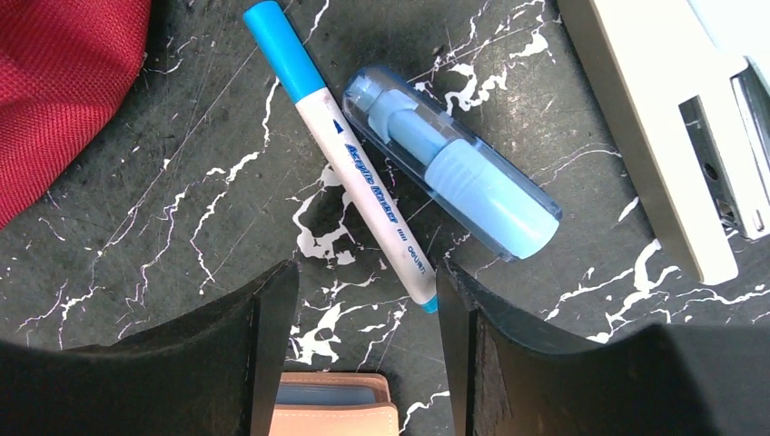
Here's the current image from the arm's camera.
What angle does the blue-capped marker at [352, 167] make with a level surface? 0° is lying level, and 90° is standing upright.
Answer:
6°
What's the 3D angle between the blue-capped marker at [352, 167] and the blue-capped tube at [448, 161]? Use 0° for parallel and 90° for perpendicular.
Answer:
21°
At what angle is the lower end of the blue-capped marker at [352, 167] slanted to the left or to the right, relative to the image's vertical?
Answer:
Right by 31°
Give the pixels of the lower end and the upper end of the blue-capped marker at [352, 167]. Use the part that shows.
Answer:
[437, 310] and [256, 4]
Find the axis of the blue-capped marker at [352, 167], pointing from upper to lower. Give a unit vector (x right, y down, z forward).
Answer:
x=0.50, y=0.84, z=0.19
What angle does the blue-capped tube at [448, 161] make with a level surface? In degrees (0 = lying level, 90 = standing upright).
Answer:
8°
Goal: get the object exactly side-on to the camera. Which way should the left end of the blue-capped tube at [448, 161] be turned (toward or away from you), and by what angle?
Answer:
Turn it away from me by 4°
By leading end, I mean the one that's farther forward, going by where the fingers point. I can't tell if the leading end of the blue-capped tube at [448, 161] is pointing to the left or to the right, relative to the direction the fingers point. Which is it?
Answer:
Left
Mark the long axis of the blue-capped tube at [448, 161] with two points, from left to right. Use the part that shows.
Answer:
[351, 79] and [545, 244]
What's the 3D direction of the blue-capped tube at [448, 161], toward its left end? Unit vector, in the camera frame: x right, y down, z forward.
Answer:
x=-0.77, y=-0.64, z=-0.03
